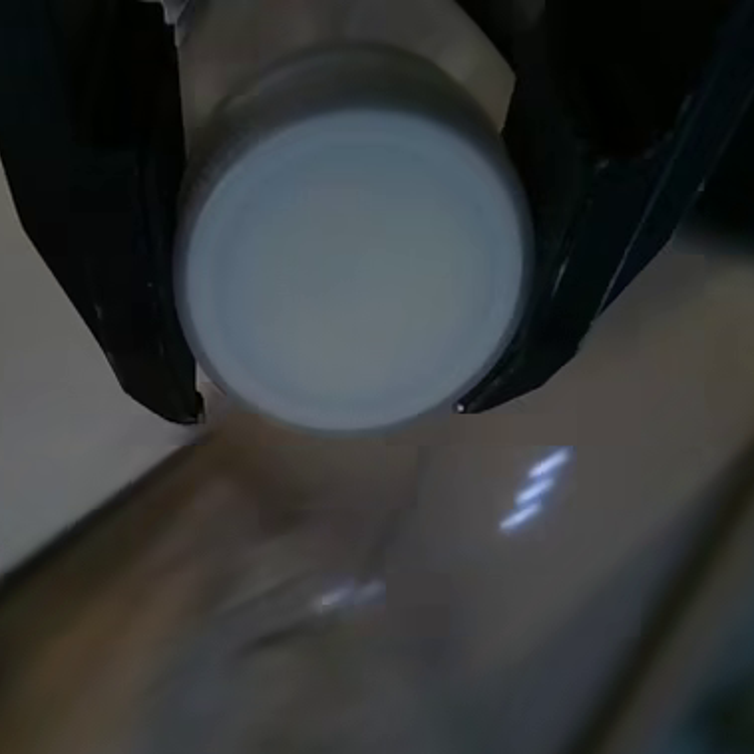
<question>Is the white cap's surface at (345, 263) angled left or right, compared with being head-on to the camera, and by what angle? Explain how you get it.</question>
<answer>Normal (right, down, forward): x=0.11, y=0.51, z=-0.85
Result: Right by 5 degrees.</answer>
